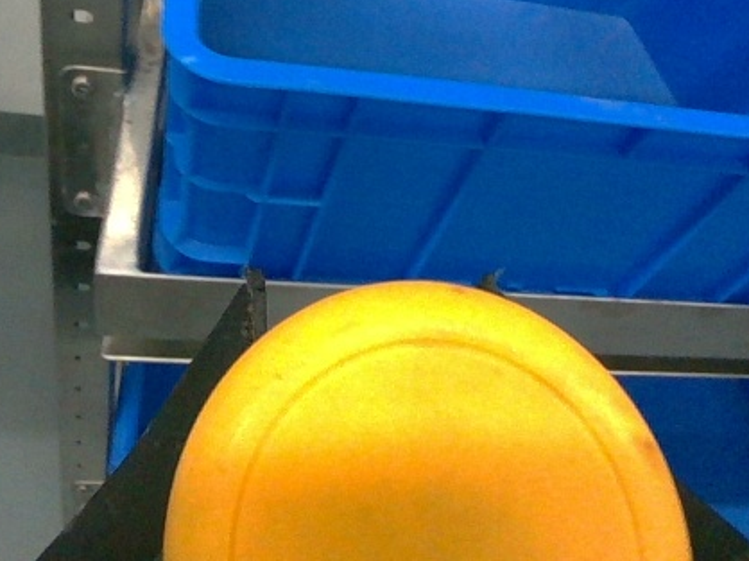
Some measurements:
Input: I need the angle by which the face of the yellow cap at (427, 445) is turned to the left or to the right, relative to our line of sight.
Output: 11 deg to the right.
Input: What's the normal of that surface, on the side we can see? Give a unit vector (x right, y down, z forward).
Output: x=0.12, y=-0.27, z=-0.95
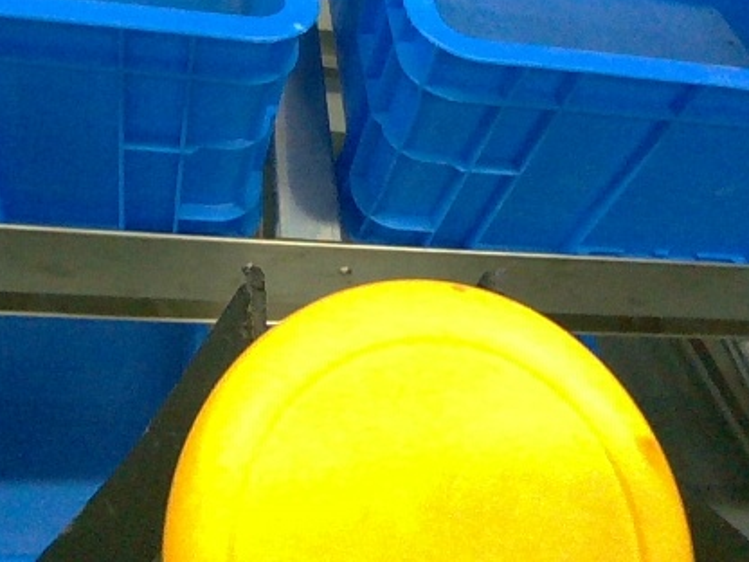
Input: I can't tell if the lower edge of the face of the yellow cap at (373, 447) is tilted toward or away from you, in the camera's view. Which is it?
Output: Toward me.
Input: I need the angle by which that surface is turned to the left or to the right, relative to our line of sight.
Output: 2 deg to the right.
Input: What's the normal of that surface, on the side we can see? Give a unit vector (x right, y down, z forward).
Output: x=0.04, y=-0.37, z=-0.93
